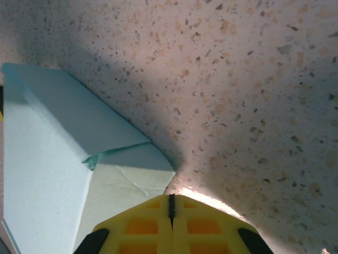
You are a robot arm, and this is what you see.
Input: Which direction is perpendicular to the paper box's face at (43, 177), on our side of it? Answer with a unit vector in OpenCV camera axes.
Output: x=-0.60, y=0.15, z=-0.79
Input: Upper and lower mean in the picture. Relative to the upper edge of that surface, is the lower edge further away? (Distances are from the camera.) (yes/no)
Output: Yes
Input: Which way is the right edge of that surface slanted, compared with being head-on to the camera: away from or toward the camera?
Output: Toward the camera
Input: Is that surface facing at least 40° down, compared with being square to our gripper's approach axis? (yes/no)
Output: No
